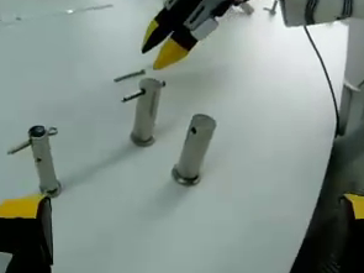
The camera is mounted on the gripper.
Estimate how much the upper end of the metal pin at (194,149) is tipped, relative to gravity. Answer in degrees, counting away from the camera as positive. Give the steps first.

Ends: upper (206,115); lower (182,184)
Axis, lower to upper (right, down, forward): (0.20, -0.72, -0.66)
Up: (0.21, -0.73, -0.65)
Result: -1

